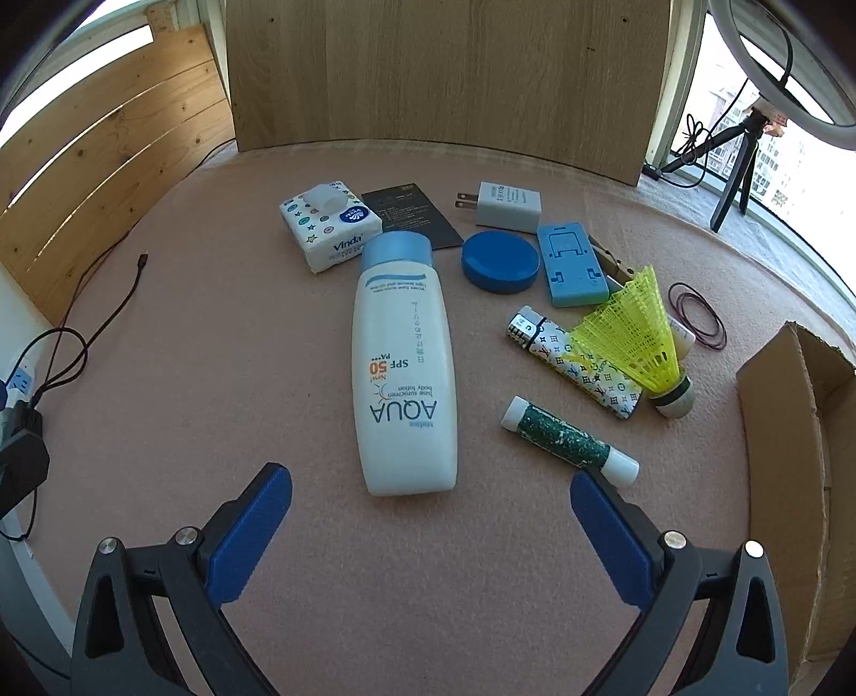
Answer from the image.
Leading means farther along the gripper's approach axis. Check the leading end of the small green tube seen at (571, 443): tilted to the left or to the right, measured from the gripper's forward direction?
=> To the left.
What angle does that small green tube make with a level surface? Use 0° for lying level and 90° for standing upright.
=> 0 deg.
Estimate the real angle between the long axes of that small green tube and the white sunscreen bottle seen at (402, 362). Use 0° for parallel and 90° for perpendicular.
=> 53 deg.
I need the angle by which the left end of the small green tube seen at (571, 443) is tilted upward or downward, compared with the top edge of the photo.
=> Upward by 28 deg.
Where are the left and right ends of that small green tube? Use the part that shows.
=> (507, 409) and (635, 478)
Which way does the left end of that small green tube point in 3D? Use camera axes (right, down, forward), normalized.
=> (-0.85, -0.43, 0.31)
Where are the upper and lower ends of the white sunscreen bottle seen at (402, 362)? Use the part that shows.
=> (397, 231) and (411, 494)
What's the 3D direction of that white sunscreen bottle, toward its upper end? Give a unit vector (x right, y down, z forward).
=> (-0.08, -0.86, 0.50)
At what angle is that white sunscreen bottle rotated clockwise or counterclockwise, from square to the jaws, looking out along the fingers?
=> Counterclockwise by 6 deg.
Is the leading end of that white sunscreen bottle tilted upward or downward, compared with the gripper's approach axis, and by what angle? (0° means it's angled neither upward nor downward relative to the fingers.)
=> Upward by 49 deg.
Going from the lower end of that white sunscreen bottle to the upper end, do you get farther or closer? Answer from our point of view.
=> Farther.
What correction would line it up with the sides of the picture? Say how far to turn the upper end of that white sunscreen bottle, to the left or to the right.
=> Turn it to the right by 3 deg.
